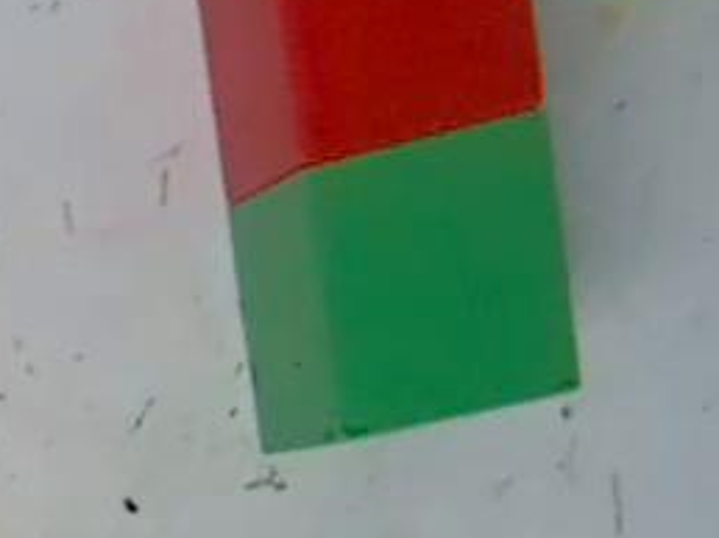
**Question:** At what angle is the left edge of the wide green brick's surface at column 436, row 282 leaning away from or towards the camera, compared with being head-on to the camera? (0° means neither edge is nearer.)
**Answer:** 21° towards the camera

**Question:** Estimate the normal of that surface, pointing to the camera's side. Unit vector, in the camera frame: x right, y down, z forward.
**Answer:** (0.33, -0.10, -0.94)

